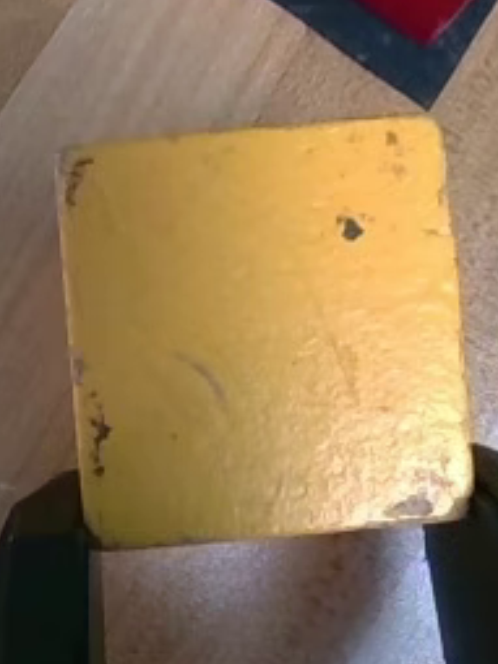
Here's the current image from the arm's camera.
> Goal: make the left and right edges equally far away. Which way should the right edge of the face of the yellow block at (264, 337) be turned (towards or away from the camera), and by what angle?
turn it 6 degrees towards the camera
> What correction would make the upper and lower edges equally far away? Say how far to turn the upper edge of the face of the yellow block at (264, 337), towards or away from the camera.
turn it 6 degrees towards the camera
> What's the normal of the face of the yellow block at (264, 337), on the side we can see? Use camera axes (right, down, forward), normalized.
[0.09, -0.11, -0.99]
